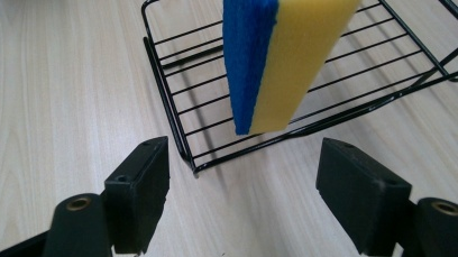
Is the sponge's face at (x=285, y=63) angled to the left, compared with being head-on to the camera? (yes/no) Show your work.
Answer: Normal (right, down, forward): x=0.07, y=0.89, z=-0.46
Result: No
